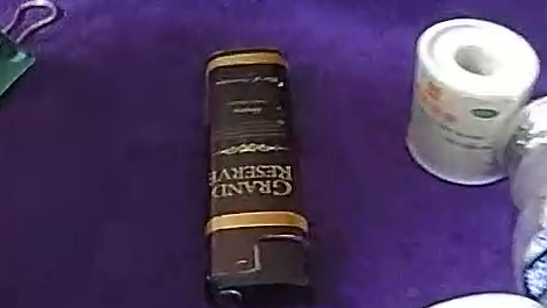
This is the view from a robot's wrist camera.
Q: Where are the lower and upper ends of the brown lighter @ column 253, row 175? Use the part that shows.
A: column 261, row 301 and column 242, row 50
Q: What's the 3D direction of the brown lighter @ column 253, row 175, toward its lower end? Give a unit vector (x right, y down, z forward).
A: [0.07, 0.74, -0.67]
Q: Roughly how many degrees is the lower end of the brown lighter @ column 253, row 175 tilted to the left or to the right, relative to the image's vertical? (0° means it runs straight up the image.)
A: to the right by 4°
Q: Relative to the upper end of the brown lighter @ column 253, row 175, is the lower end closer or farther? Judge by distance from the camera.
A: closer
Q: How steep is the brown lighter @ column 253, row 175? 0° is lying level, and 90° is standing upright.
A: 2°
